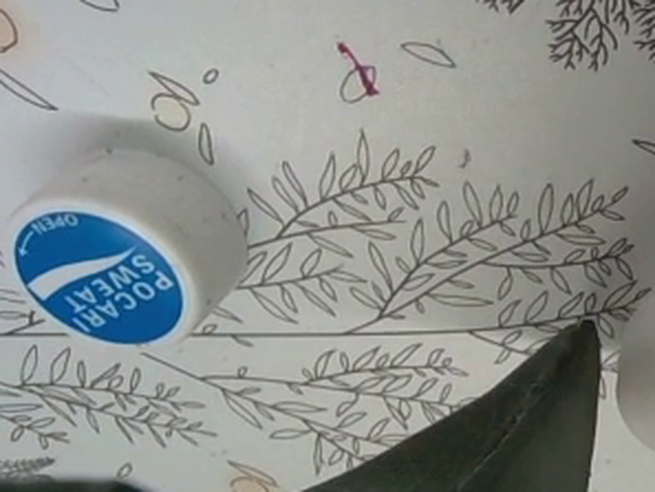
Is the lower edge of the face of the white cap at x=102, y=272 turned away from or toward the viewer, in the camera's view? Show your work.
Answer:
Normal (right, down, forward): x=-0.36, y=0.51, z=-0.78
Result: Away from the viewer.
